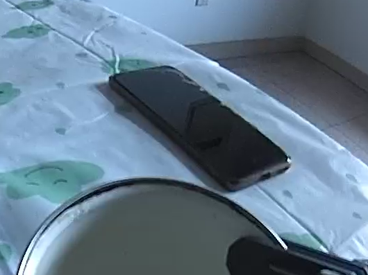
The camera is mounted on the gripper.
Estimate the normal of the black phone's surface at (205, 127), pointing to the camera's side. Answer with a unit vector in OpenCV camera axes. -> (0.21, -0.82, -0.54)
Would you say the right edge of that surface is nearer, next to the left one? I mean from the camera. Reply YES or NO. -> NO
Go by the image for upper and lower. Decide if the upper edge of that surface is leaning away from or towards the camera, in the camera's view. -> away
